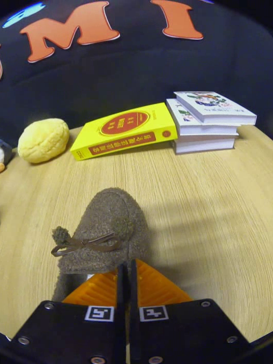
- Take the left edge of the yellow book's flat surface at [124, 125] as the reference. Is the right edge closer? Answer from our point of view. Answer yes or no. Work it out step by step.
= Normal (right, down, forward): x=-0.28, y=-0.63, z=-0.72
Result: Yes
